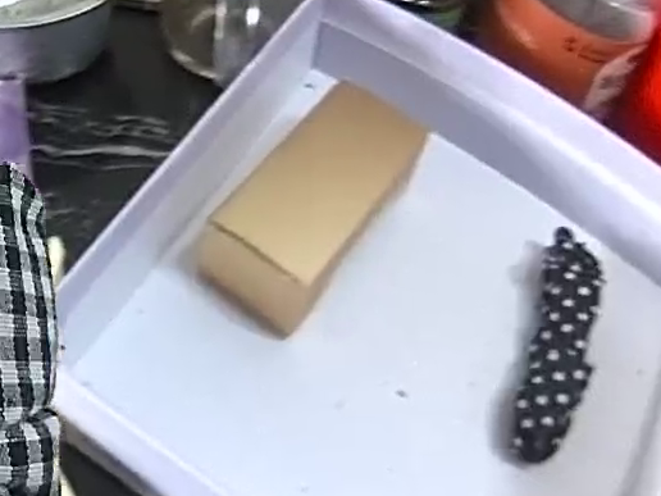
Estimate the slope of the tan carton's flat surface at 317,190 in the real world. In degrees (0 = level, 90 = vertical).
1 degree.
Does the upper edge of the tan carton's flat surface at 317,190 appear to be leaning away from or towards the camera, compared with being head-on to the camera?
Away.
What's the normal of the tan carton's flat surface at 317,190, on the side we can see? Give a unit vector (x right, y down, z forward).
(0.21, -0.56, -0.80)
